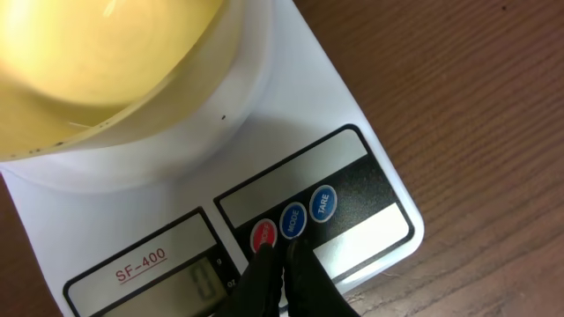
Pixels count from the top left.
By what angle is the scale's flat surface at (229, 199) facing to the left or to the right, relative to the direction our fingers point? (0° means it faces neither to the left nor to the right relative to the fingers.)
0 degrees
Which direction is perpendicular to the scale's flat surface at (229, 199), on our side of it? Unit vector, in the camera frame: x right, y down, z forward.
x=-0.01, y=-0.05, z=-1.00
